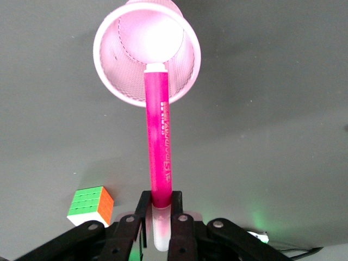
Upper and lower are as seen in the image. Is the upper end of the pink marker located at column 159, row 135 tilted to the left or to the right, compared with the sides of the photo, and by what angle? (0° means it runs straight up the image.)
2° left
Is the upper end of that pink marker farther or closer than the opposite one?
Closer
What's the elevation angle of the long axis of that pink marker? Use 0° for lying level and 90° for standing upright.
25°
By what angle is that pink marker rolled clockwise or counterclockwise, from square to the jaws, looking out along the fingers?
0°
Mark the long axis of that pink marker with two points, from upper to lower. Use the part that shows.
column 156, row 63 and column 161, row 208
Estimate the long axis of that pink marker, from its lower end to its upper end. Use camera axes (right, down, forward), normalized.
x=-0.02, y=-0.97, z=-0.24
